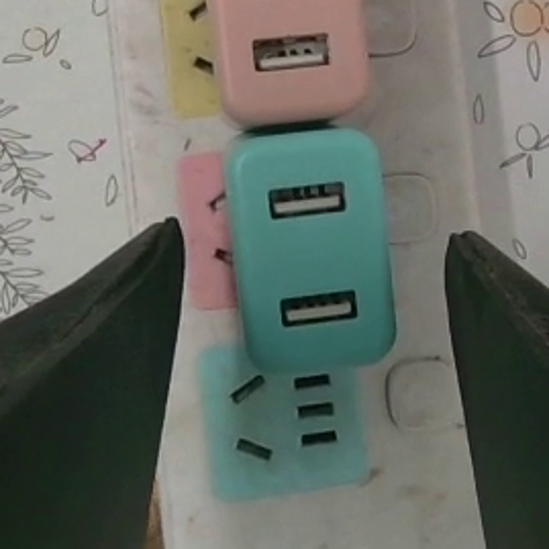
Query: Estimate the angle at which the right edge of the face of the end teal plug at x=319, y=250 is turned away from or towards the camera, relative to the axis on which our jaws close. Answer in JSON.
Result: {"direction": "away", "degrees": 6}
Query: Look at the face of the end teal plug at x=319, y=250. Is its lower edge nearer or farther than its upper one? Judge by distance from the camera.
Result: Farther.
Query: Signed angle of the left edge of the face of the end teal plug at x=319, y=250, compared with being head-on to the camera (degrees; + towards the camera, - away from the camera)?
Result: 6
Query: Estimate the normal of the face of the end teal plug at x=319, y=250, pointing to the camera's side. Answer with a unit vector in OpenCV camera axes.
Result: [0.04, 0.19, -0.98]
